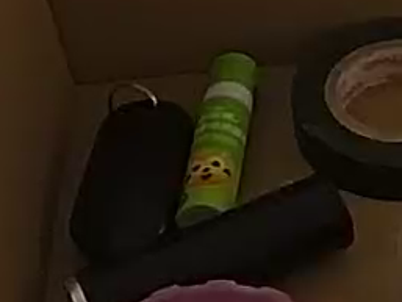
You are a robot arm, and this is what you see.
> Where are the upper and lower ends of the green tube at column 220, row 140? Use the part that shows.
column 237, row 52 and column 204, row 229
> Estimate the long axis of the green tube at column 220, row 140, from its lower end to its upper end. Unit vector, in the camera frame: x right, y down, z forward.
x=0.14, y=-0.71, z=0.69
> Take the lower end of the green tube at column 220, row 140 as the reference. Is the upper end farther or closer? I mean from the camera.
Farther.
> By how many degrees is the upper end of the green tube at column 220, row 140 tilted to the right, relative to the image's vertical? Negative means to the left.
11
